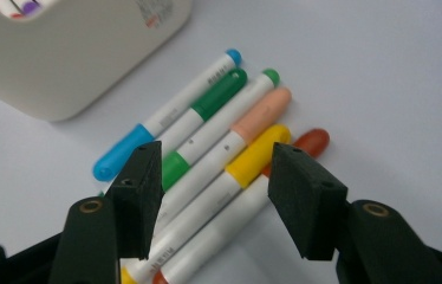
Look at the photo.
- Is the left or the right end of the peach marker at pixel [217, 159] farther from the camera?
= The right end.
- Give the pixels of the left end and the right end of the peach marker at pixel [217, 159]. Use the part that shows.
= [148, 227] and [287, 88]
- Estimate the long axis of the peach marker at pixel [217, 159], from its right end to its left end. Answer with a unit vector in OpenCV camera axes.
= x=-0.69, y=0.69, z=-0.21
